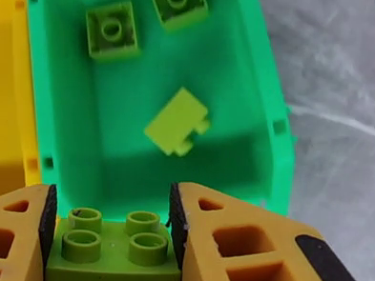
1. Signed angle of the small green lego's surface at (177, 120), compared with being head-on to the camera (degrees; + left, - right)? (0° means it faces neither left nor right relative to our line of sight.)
4
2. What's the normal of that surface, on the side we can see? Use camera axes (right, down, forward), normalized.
x=-0.04, y=0.02, z=-1.00
